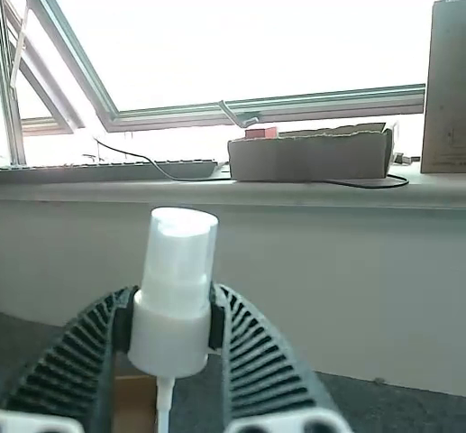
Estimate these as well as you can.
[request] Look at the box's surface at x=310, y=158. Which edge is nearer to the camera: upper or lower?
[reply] The upper edge.
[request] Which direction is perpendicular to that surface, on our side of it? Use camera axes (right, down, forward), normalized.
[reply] [-0.28, 0.29, -0.91]
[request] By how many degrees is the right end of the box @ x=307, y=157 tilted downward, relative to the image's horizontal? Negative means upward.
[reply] -2
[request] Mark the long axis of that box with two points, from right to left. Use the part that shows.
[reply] x=395, y=154 and x=228, y=160
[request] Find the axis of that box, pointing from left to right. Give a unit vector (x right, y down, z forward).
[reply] [0.96, 0.02, -0.29]
